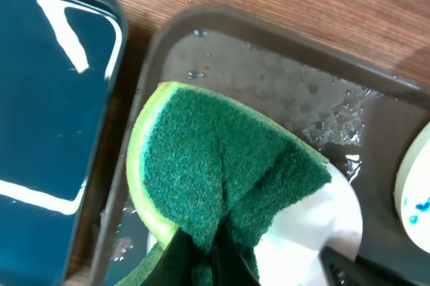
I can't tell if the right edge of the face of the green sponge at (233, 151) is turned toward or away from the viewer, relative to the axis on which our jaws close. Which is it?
Away
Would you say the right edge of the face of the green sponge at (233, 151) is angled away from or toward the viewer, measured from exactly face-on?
Away
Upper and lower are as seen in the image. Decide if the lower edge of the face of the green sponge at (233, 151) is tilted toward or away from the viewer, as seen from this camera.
Toward
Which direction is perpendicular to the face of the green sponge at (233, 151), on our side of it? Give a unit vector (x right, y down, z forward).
x=0.21, y=-0.18, z=-0.96
